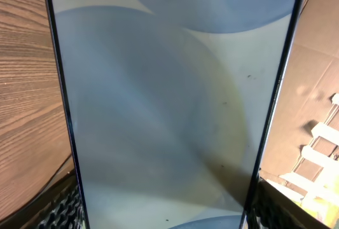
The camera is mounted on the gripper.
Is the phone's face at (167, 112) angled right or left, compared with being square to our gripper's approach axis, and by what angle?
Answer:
1° left
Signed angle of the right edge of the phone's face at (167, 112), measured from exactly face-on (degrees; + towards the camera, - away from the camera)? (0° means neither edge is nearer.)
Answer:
-2
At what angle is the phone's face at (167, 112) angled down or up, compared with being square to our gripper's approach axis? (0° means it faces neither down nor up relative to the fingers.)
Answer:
3° up
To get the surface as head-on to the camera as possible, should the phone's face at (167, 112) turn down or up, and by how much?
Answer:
turn it 22° up
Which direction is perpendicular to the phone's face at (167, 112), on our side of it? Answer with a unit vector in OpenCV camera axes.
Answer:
[0.03, 0.39, -0.92]
